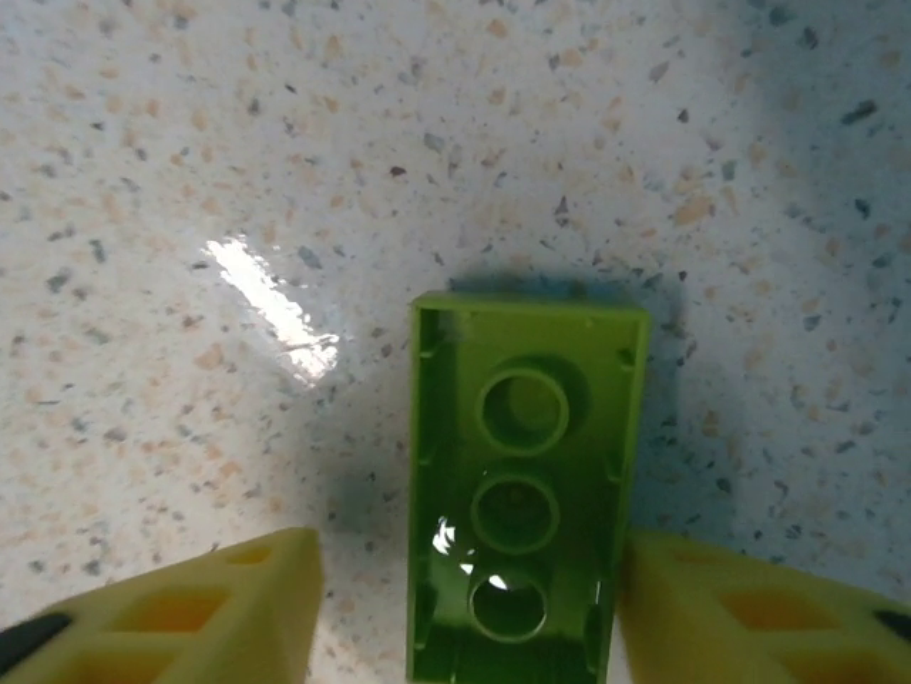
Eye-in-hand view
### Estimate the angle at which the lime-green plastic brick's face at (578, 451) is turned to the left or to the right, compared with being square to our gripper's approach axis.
to the left by 9 degrees

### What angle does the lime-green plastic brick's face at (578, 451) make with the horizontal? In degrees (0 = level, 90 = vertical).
1 degree

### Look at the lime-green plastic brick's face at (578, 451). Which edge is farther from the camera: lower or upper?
the lower edge

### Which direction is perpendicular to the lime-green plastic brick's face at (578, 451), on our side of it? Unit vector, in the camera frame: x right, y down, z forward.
x=-0.16, y=0.23, z=-0.96

